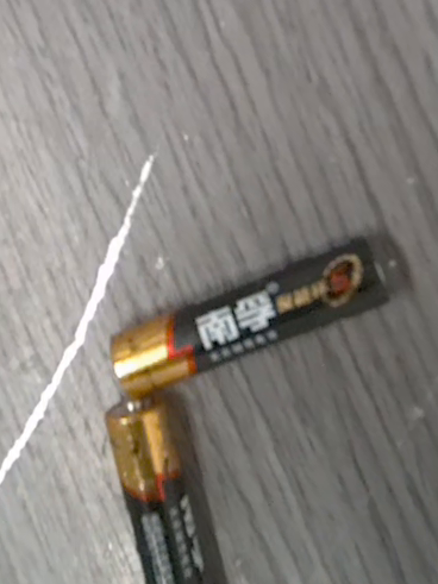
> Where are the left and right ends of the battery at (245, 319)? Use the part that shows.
(114, 372) and (381, 266)
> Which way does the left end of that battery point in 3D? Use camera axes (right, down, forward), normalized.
x=-0.91, y=0.36, z=0.20
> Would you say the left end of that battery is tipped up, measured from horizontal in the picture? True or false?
false
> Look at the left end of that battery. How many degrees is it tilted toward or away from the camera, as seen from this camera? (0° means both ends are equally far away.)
away from the camera by 11°
